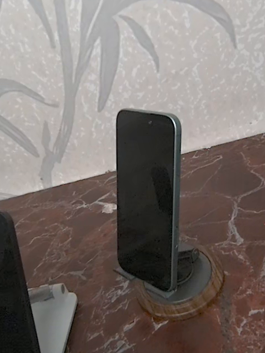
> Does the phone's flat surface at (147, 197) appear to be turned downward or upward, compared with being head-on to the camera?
down
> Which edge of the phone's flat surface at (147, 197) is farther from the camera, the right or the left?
left
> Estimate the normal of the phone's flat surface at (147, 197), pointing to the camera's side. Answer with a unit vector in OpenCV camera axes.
[-0.72, 0.18, -0.68]
